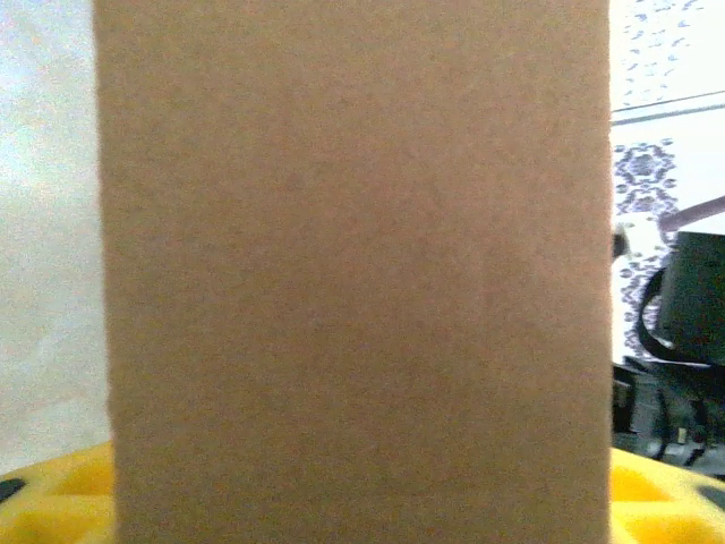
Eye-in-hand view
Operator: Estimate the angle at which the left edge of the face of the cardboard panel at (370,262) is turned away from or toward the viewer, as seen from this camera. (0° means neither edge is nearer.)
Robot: 6 degrees toward
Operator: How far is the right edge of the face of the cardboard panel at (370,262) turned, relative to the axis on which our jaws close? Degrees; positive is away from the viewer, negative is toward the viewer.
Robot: 4
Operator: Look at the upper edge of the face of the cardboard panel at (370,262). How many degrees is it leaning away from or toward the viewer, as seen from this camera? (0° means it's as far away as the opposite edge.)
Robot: 1 degree toward
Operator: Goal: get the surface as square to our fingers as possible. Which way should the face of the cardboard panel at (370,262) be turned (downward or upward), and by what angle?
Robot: Turn it 24 degrees down
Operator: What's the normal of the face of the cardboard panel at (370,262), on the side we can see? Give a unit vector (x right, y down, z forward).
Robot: (0.08, 0.03, -1.00)
